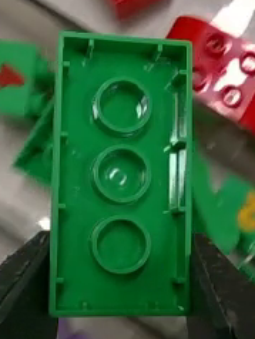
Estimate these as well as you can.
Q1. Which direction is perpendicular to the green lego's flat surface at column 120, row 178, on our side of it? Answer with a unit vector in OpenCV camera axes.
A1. (0.19, -0.18, -0.96)

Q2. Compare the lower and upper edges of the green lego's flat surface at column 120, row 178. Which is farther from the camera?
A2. the upper edge

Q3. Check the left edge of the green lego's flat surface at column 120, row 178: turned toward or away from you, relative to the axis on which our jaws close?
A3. toward me

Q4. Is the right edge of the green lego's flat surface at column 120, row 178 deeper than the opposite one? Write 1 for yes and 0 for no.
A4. 1

